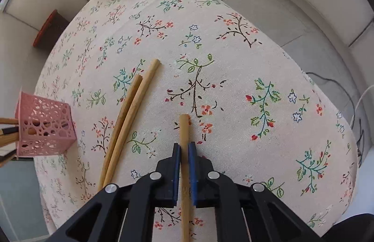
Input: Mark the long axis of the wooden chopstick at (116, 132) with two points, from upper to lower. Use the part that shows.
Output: (140, 75) and (99, 192)
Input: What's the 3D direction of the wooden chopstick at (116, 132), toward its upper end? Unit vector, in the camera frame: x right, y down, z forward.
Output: x=0.40, y=-0.91, z=-0.03
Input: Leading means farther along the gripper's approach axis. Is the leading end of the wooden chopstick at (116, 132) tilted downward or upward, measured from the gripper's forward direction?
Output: upward
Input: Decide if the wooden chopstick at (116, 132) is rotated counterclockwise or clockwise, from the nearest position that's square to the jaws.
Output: clockwise
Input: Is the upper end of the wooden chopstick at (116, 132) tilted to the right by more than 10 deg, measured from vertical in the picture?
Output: yes
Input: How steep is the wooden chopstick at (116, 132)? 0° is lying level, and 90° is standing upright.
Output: 0 deg
